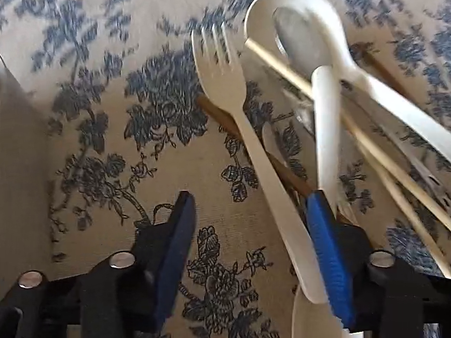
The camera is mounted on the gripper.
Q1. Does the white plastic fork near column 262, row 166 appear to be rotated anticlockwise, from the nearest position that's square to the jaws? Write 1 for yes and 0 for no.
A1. 1

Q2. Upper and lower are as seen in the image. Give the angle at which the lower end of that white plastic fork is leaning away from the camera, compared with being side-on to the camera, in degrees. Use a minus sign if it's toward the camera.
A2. -28

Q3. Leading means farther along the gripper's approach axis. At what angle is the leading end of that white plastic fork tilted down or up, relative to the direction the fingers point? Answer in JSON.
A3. {"direction": "up", "degrees": 41}

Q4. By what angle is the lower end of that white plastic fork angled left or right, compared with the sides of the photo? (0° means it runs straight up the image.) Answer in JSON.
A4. {"direction": "right", "degrees": 25}

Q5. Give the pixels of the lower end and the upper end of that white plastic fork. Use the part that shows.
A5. column 326, row 303 and column 200, row 28

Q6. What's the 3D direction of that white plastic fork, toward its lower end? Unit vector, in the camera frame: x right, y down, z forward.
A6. (0.33, 0.85, -0.41)

